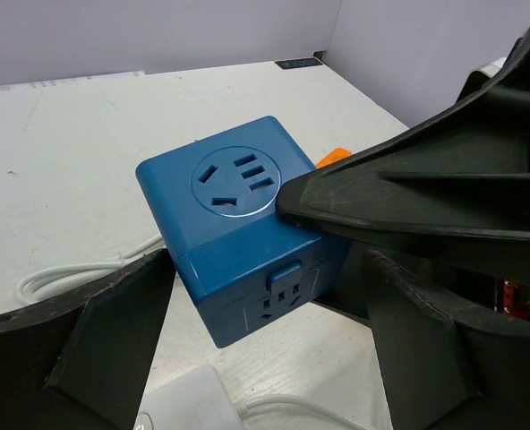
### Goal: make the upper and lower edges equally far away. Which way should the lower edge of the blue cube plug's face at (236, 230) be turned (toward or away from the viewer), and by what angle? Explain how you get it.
Normal (right, down, forward): x=0.00, y=-0.54, z=-0.84
Result: turn it away from the viewer by 30 degrees

